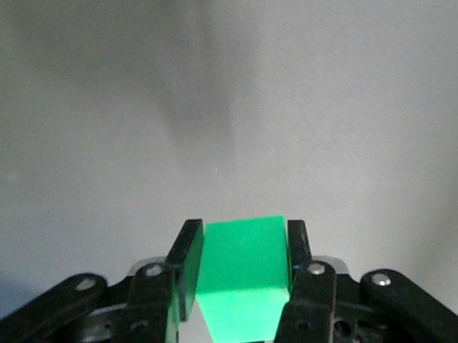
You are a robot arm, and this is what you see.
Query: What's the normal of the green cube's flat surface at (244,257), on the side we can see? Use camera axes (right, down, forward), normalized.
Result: (-0.15, -0.76, -0.64)
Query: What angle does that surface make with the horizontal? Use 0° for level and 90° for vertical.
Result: 82°
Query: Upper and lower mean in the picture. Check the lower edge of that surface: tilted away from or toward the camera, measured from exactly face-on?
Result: Toward
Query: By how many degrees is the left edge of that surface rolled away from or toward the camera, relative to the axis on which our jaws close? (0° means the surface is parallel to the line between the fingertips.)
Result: 4° away
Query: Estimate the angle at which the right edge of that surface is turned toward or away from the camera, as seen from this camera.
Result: 9° toward
